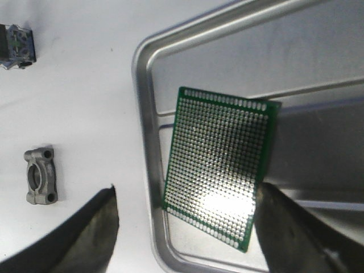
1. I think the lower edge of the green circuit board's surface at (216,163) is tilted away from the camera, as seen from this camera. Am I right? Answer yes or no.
yes
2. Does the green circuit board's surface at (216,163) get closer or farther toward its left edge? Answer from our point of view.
farther
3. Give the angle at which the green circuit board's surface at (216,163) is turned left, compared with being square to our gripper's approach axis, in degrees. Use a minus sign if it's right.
38
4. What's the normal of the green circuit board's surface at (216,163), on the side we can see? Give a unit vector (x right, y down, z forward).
[-0.61, 0.08, -0.79]
